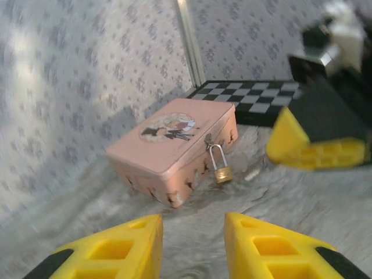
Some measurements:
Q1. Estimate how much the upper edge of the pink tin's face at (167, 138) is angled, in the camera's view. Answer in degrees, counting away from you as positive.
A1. 58

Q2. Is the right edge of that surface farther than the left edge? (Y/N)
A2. N

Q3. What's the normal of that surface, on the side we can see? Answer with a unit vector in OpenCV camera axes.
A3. [-0.24, -0.81, -0.54]

